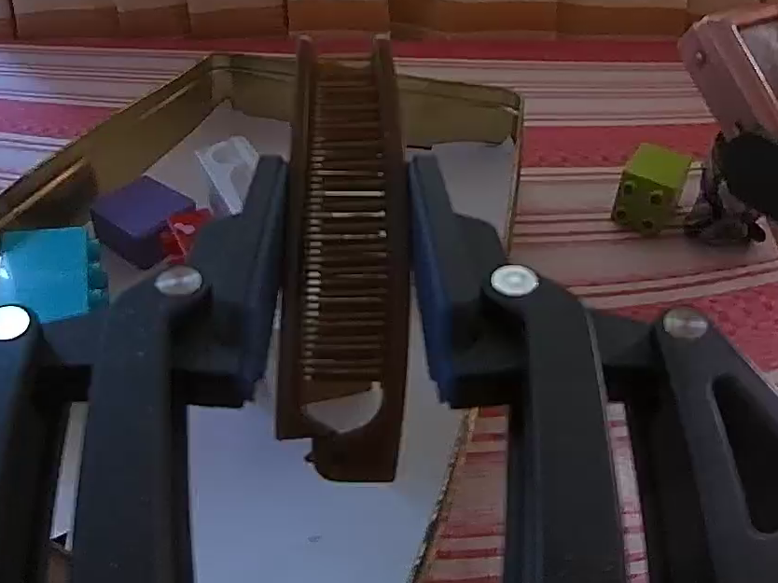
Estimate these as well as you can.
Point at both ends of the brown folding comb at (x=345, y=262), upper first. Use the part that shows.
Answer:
(x=352, y=37) and (x=337, y=482)
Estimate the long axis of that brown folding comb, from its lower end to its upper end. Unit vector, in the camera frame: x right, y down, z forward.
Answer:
[0.00, -0.97, 0.25]
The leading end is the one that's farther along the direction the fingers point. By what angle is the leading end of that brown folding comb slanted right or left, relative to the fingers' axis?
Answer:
Right by 2°
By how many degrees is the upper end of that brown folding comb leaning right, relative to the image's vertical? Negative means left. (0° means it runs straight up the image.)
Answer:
2
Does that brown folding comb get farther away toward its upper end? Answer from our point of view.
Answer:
Yep
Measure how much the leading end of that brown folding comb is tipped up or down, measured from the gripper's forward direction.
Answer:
Up by 34°
